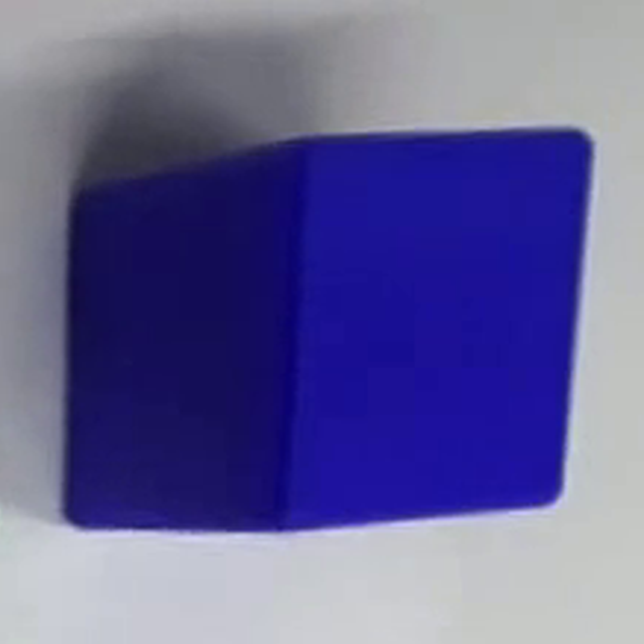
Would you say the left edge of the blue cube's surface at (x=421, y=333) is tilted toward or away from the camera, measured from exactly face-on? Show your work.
Normal (right, down, forward): x=0.67, y=0.00, z=-0.74
Result: Toward the camera
